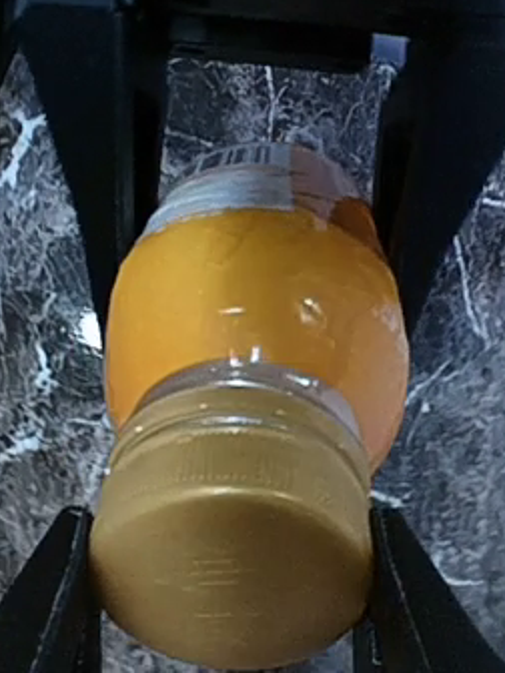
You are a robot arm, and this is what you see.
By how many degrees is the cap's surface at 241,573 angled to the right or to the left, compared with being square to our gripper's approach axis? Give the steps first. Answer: Normal (right, down, forward): [0.00, 0.38, -0.93]
Fingers: [-0.03, -0.61, 0.79]
Result: left by 2°
